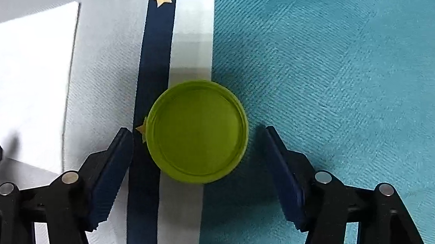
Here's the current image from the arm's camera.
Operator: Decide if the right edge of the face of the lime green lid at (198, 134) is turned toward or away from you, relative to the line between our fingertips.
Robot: toward
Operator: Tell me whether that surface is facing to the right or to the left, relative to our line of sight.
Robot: left
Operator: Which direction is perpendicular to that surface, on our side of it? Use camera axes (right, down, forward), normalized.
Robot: x=-0.08, y=-0.02, z=-1.00
